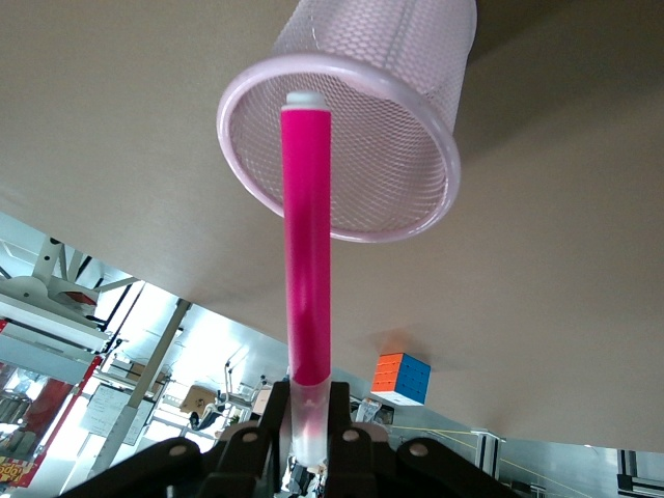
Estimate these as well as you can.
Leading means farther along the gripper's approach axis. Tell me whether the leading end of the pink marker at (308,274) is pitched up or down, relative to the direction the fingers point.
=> Down.
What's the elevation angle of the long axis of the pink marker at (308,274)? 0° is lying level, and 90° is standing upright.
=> 36°.
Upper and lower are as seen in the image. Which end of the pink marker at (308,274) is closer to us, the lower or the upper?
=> Upper.
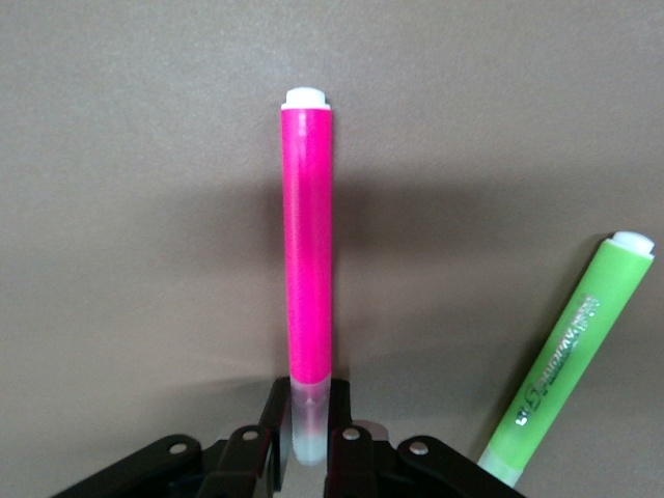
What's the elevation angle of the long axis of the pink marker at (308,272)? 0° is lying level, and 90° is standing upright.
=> 0°.
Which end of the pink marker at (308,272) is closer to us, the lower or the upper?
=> Upper.
